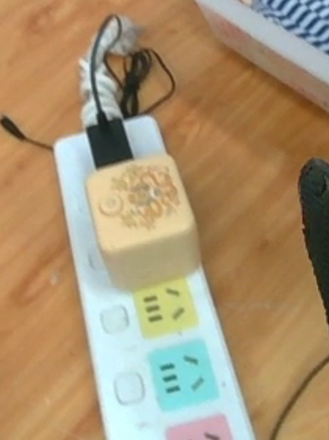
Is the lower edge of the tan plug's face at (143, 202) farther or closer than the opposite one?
Closer.
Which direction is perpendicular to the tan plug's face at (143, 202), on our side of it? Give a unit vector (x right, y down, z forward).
x=-0.09, y=-0.47, z=-0.88
